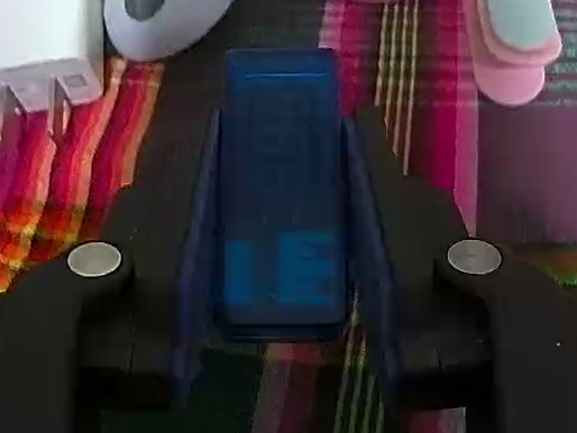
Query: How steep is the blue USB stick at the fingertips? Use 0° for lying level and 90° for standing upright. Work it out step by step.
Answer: Ends: upper (278, 49); lower (287, 340)
Axis, lower to upper (right, down, forward): x=-0.03, y=-0.97, z=0.23
Up: x=-0.08, y=-0.36, z=-0.93
Result: 8°
